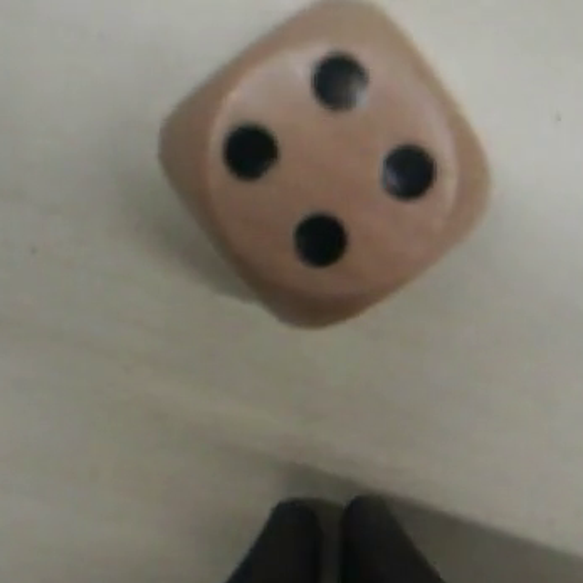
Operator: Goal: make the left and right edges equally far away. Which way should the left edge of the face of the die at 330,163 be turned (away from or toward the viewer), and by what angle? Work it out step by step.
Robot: Normal (right, down, forward): x=0.04, y=0.10, z=-0.99
Result: turn it 5° away from the viewer
